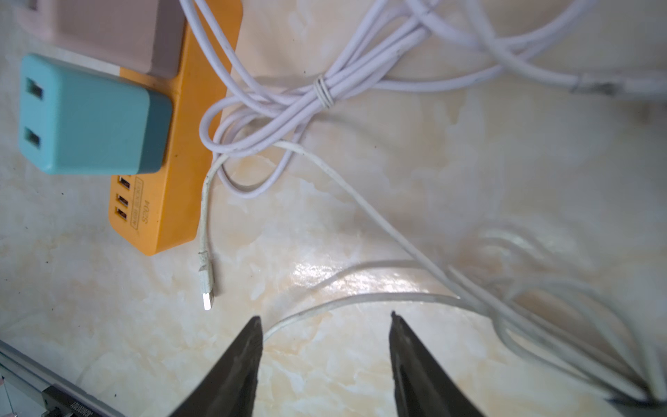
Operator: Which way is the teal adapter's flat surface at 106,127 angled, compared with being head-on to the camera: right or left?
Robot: right
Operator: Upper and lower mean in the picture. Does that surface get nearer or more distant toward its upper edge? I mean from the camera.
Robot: nearer
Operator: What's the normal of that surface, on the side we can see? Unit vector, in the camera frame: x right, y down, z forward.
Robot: [0.86, 0.44, -0.27]
